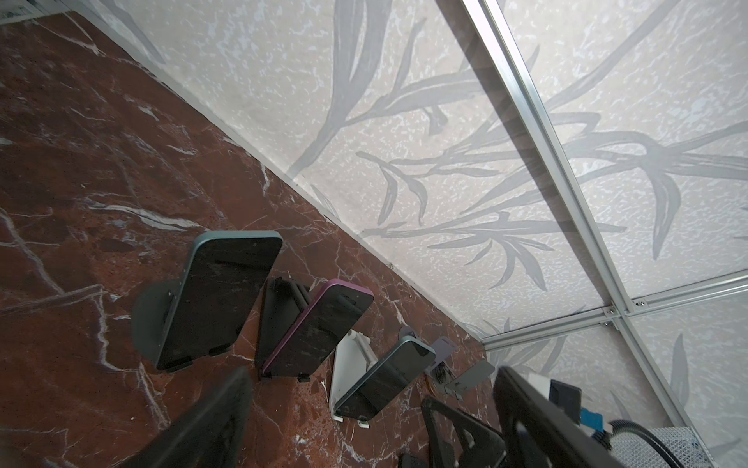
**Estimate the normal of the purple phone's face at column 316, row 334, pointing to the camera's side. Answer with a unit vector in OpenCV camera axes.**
x=0.39, y=0.56, z=-0.73

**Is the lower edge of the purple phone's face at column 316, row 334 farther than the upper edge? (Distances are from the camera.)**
yes

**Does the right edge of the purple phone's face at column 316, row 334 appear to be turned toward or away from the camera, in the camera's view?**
away from the camera

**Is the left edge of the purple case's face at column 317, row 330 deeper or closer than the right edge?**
closer

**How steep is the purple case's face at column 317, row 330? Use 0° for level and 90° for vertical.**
65°

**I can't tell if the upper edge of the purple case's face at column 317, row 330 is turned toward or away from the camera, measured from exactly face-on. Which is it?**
toward the camera

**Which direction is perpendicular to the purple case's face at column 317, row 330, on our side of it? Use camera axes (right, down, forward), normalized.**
x=0.39, y=0.56, z=-0.73

